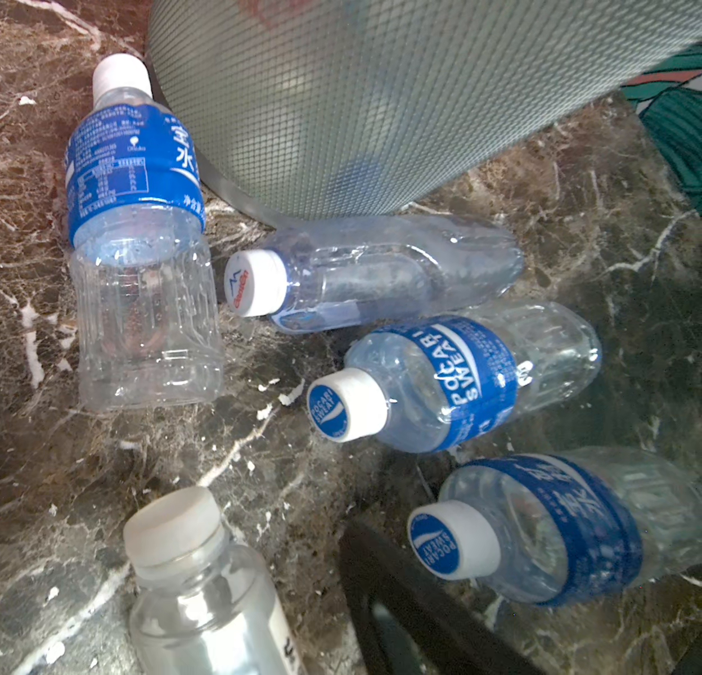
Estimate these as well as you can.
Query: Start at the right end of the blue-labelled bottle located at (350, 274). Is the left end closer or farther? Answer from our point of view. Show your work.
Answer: Ends: left (224, 289); right (523, 252)
Axis, right to left (right, down, forward): (-0.76, 0.14, -0.64)
Result: closer
